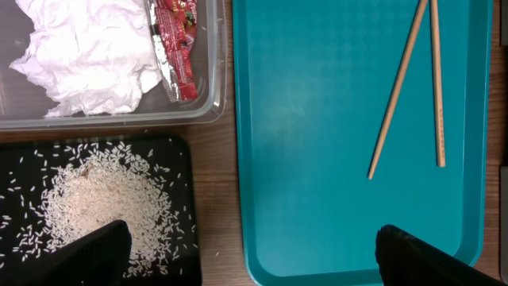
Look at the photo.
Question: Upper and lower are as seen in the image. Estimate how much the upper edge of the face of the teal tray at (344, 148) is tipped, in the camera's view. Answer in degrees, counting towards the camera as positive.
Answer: 6

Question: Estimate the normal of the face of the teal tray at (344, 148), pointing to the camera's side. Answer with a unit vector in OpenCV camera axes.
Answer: [0.06, 0.08, -1.00]

